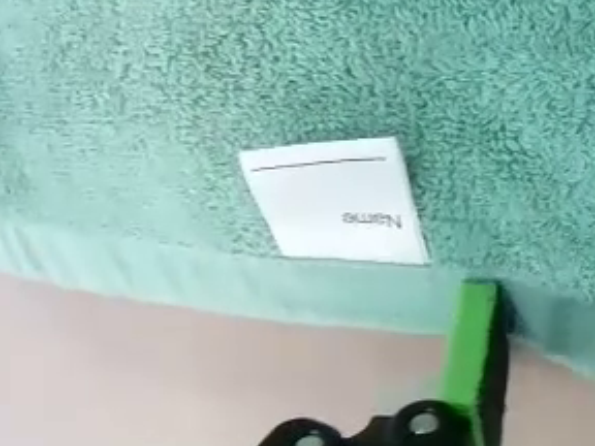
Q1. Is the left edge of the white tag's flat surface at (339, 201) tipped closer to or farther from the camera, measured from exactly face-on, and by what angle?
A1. Farther from the camera by 22 degrees

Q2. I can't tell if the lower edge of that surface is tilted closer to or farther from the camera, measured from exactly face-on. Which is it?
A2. Farther from the camera

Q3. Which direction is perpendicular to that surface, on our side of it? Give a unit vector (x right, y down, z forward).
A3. [-0.39, 0.44, -0.81]

